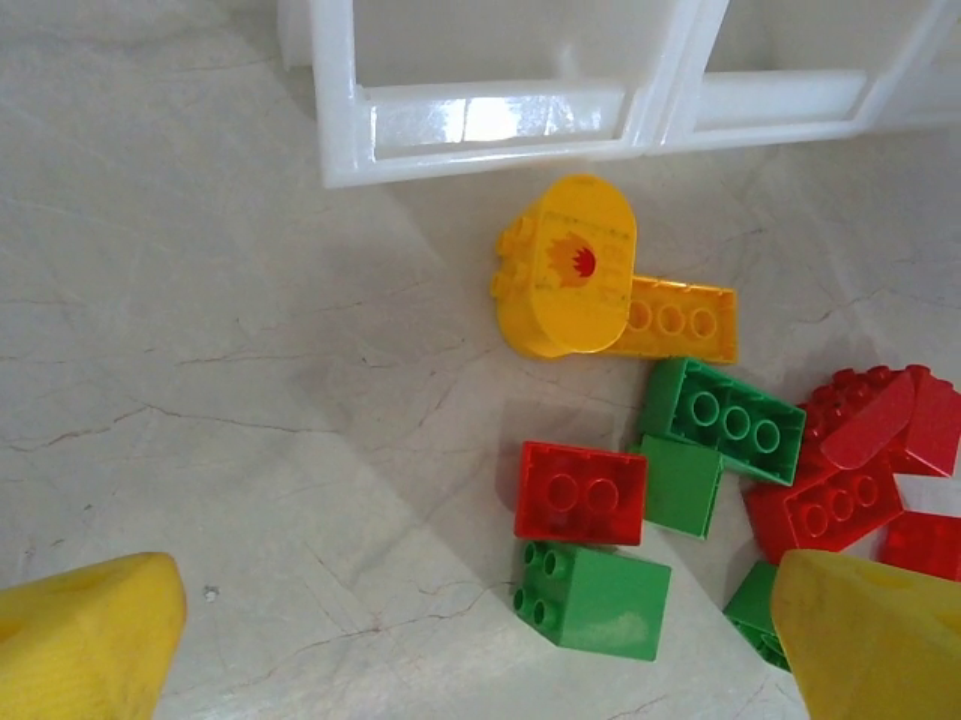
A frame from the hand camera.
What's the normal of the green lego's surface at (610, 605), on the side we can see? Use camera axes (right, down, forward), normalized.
(0.34, -0.11, -0.93)
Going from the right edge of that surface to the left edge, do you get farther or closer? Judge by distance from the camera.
closer
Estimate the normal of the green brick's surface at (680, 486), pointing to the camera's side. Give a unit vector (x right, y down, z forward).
(-0.40, -0.30, -0.87)
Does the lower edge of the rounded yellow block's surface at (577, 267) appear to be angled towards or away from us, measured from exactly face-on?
towards
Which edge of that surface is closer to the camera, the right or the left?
left
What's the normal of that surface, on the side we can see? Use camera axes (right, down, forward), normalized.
(0.33, -0.11, -0.94)
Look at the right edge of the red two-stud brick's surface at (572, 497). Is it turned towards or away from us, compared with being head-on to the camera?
away
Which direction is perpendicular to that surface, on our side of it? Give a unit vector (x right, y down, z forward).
(0.32, -0.15, -0.93)
